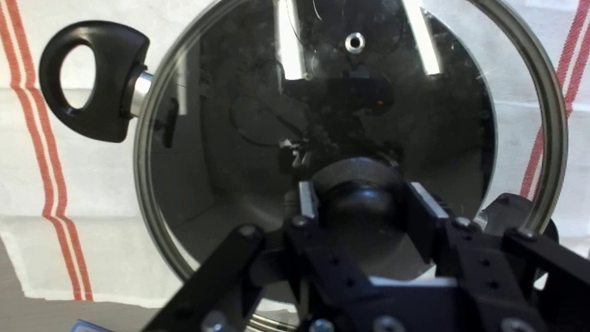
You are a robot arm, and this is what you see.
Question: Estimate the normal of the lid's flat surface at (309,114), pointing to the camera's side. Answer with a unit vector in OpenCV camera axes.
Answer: (0.00, 0.32, -0.95)

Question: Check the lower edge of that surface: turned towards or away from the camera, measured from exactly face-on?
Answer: away

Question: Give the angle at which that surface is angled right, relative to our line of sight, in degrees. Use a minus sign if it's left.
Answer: 2

